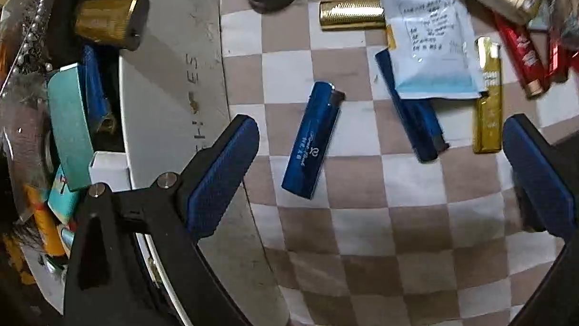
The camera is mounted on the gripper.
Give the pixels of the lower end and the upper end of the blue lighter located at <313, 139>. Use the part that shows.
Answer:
<295, 195> and <332, 83>
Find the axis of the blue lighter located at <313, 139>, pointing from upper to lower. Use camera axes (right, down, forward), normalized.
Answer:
(-0.30, 0.93, 0.23)
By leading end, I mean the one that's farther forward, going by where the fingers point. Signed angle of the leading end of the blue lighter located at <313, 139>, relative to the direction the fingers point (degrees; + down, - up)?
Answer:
-58
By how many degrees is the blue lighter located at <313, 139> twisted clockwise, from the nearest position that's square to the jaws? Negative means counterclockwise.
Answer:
20
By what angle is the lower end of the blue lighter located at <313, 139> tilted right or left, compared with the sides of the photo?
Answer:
18° left
